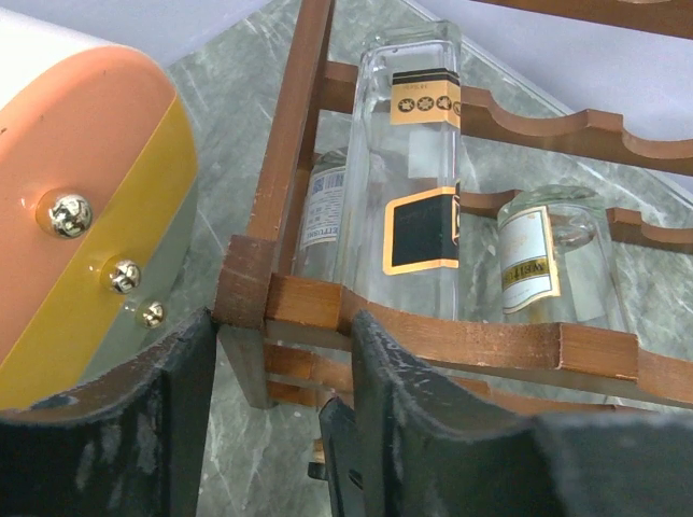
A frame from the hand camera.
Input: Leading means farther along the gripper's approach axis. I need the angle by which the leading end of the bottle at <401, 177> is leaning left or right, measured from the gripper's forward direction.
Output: 6° right.
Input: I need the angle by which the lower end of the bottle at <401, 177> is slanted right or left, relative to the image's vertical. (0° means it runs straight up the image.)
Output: 2° left.
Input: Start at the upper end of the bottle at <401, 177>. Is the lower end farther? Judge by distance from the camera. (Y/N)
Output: N
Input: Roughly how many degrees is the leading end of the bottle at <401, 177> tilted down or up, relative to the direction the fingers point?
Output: 16° up.
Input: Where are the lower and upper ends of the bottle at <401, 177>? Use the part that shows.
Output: <396, 315> and <406, 23>
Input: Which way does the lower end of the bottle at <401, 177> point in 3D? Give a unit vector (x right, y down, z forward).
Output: [-0.08, 0.91, -0.41]
